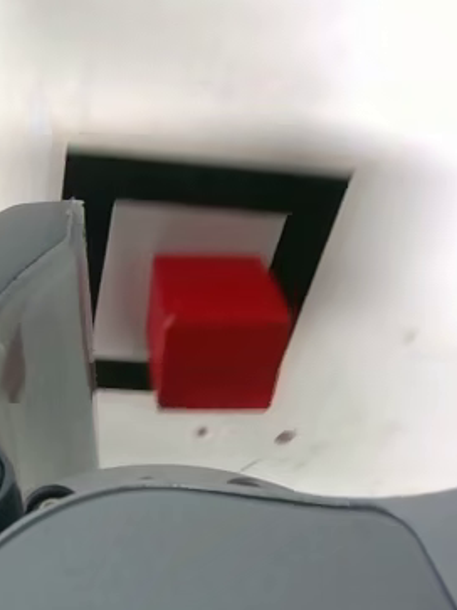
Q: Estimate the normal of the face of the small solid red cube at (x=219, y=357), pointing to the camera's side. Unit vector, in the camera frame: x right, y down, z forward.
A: (0.23, 0.51, -0.83)
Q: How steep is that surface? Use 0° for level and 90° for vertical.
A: 6°
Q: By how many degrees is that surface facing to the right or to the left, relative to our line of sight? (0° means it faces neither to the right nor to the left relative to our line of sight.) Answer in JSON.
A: {"direction": "right", "degrees": 15}
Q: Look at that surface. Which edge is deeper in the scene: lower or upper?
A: lower
